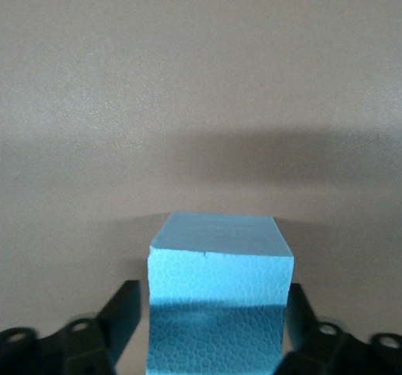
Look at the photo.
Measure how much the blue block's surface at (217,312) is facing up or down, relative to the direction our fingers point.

4° down.

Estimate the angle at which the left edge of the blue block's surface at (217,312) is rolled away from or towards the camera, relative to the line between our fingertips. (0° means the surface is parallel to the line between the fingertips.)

5° towards.

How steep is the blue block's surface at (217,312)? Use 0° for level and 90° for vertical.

3°.

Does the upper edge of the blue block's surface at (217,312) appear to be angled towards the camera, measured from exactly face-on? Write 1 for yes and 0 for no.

1

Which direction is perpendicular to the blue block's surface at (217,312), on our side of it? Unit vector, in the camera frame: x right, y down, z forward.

[-0.02, 0.14, -0.99]

